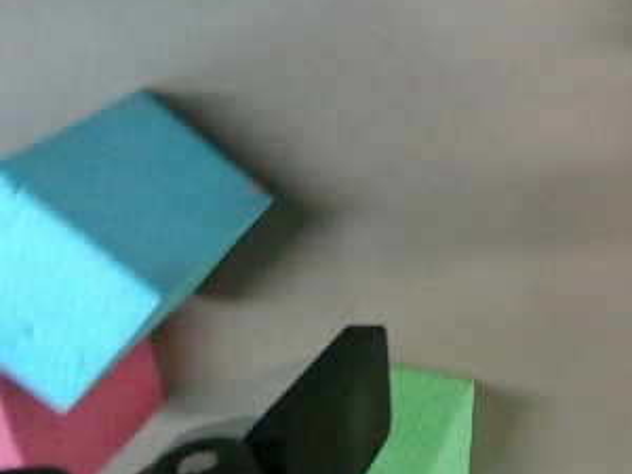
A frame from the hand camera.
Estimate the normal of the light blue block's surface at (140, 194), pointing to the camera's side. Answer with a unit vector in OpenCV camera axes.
(0.48, -0.57, -0.67)

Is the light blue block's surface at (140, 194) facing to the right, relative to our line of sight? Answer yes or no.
yes

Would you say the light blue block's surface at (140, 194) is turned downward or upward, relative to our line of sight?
up

